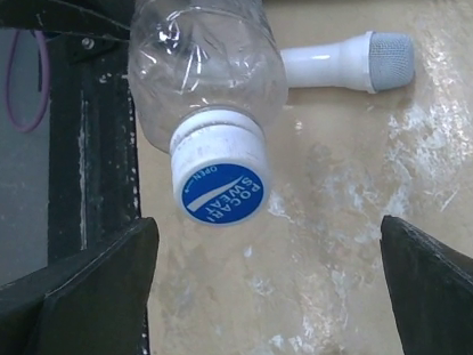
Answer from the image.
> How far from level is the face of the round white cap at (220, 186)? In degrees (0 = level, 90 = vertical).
60°
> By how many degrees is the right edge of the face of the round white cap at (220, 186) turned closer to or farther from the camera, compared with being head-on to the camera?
4° farther
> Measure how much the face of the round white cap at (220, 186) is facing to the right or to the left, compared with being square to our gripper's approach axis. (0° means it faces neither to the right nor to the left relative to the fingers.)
8° right
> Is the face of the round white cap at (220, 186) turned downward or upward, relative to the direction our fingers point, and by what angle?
11° up
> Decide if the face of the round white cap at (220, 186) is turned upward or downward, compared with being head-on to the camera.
Down
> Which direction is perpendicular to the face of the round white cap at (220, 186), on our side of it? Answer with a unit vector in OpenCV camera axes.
[0.08, 0.63, -0.78]
